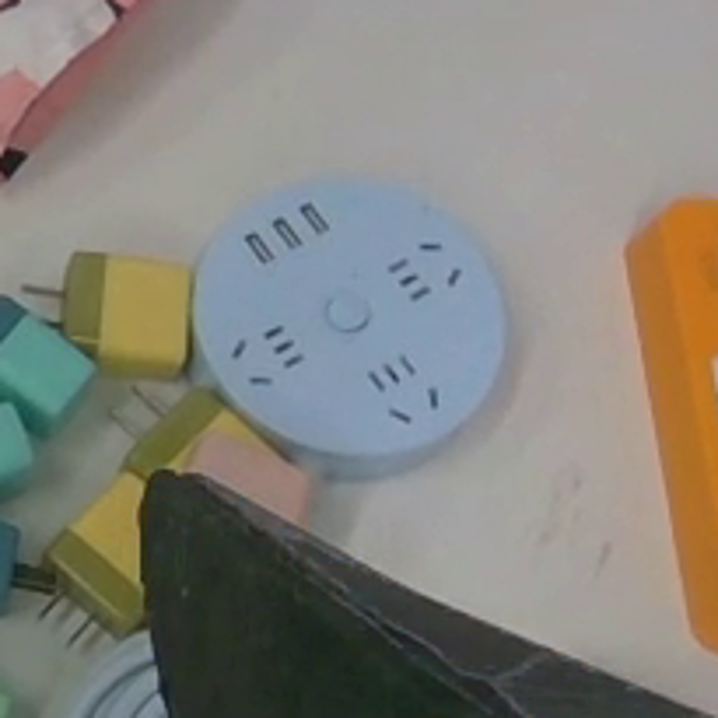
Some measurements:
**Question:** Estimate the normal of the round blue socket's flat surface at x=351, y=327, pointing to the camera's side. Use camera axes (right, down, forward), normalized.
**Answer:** (0.25, -0.35, -0.90)

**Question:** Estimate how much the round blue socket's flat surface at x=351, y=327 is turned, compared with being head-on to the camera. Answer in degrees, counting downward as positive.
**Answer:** -23

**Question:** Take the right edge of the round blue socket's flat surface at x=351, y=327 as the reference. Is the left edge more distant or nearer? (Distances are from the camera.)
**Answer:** nearer

